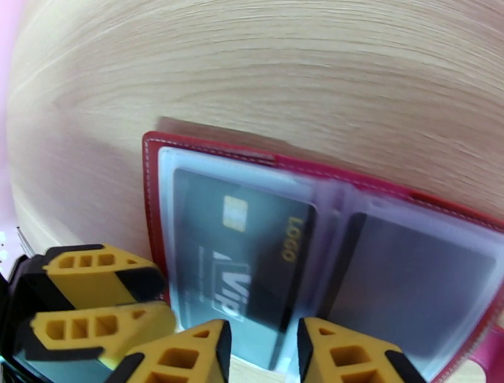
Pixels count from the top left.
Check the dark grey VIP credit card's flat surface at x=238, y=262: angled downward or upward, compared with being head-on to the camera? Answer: Down
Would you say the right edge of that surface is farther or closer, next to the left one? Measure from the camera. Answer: Closer
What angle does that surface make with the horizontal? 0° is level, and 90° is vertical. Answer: 2 degrees
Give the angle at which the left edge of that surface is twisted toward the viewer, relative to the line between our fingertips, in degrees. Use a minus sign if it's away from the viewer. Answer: -23
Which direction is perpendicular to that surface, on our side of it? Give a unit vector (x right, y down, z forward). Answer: x=-0.43, y=0.27, z=-0.86
